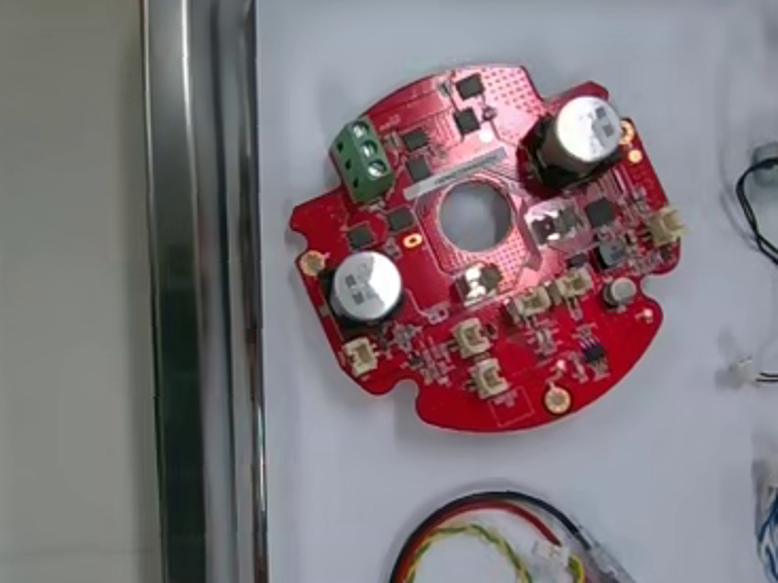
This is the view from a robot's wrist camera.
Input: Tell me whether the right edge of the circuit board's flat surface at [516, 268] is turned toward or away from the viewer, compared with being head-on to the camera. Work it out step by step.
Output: Normal (right, down, forward): x=0.12, y=-0.16, z=-0.98
Result: Away
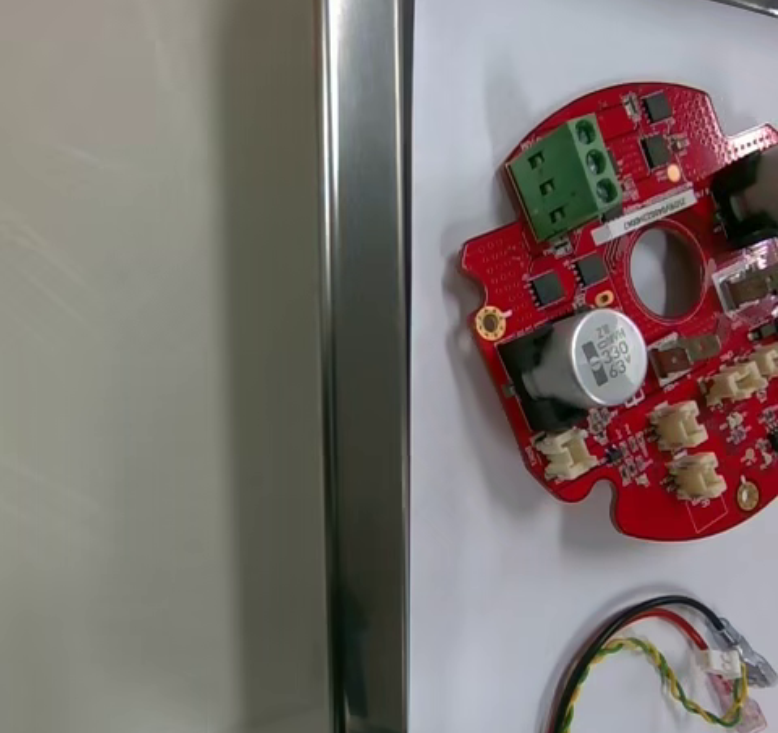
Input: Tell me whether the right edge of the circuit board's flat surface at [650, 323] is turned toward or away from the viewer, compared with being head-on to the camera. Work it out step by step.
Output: Normal (right, down, forward): x=0.40, y=-0.01, z=-0.92
Result: Away
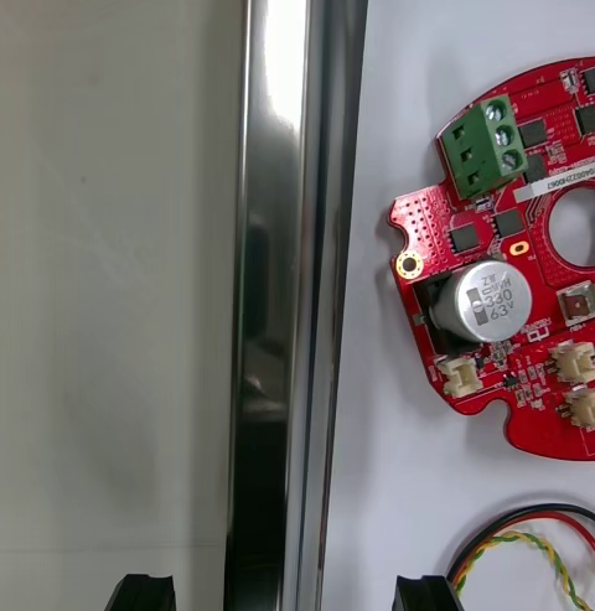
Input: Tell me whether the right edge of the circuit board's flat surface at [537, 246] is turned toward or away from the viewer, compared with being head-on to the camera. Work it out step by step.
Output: Normal (right, down, forward): x=0.07, y=-0.05, z=-1.00
Result: Away
